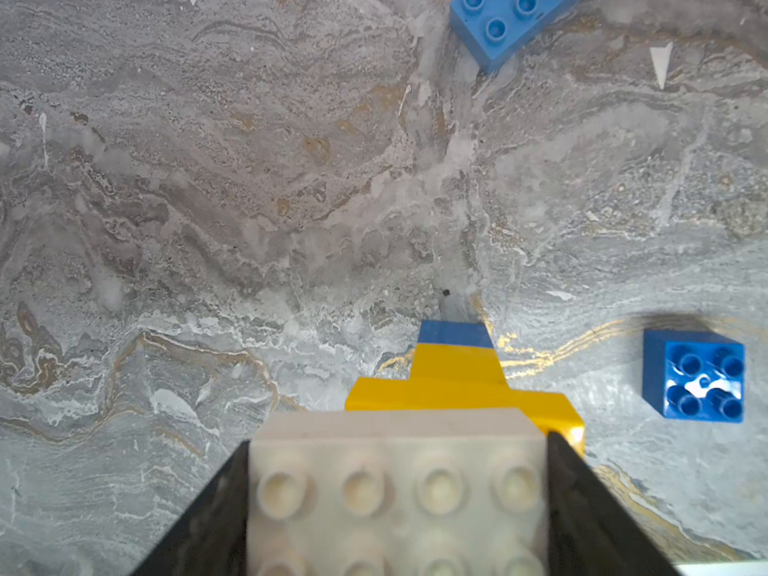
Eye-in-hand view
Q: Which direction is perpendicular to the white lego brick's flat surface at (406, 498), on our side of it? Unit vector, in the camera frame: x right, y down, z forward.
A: [-0.01, 0.02, -1.00]
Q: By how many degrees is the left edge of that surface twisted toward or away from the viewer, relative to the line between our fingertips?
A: 1 deg toward
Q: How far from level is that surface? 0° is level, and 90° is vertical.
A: 12 deg
